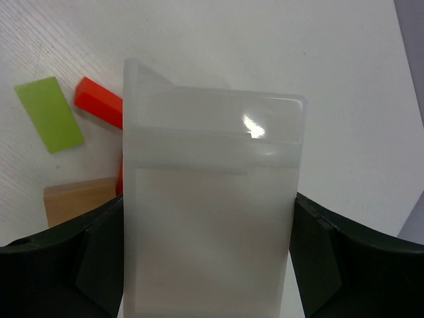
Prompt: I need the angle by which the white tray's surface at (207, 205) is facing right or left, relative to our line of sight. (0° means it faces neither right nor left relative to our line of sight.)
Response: right by 5 degrees

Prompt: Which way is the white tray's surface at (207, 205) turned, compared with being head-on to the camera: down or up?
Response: down

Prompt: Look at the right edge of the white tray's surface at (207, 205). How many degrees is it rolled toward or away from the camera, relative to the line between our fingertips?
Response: away by 7 degrees

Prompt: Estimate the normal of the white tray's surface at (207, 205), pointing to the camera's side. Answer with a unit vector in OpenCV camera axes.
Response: (0.10, 0.16, -0.98)

